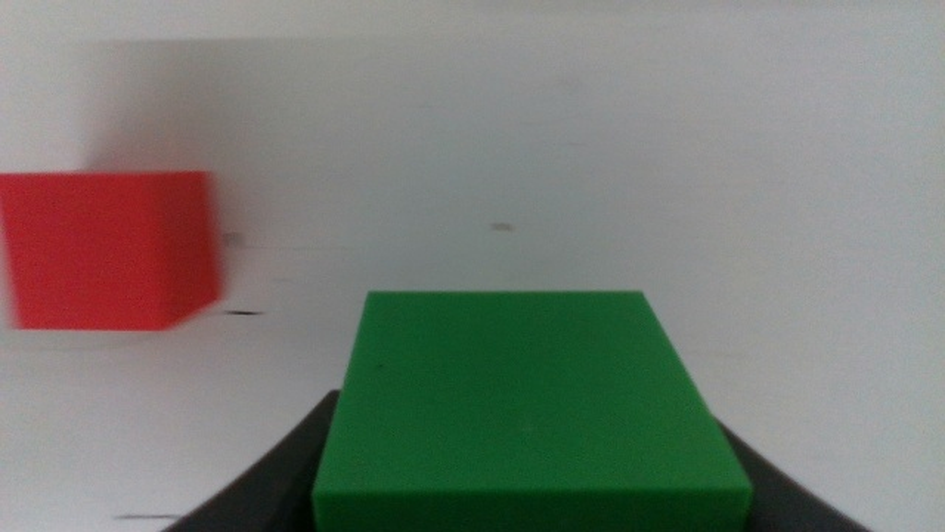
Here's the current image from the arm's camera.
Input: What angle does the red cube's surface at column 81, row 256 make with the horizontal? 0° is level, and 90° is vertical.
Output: 7 degrees
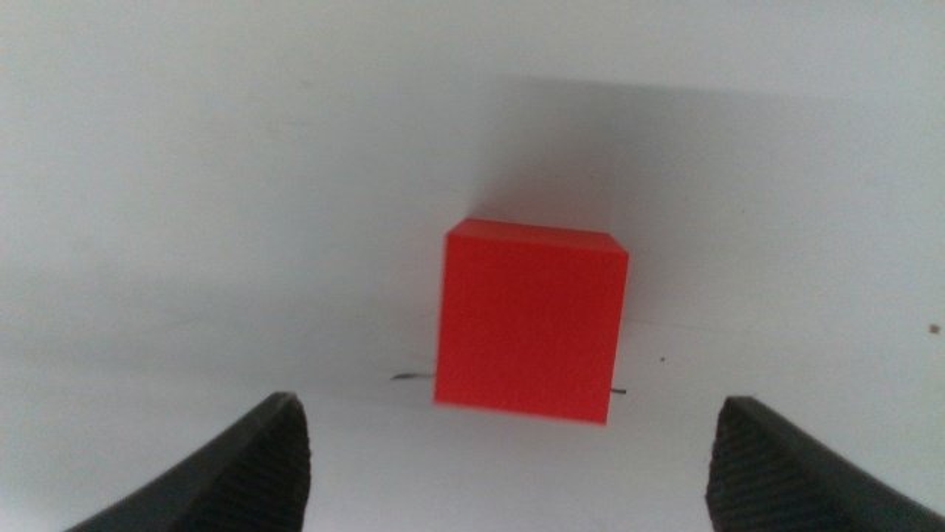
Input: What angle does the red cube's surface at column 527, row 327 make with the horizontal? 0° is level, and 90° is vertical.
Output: 3 degrees
